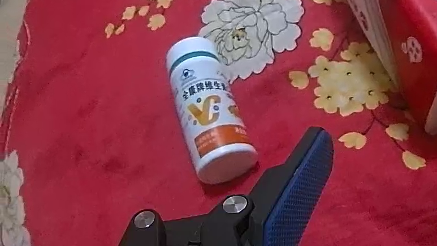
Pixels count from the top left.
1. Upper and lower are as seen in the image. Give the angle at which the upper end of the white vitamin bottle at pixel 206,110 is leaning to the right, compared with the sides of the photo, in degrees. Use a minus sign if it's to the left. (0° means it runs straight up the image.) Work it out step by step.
Ends: upper 189,37; lower 230,181
Result: -16
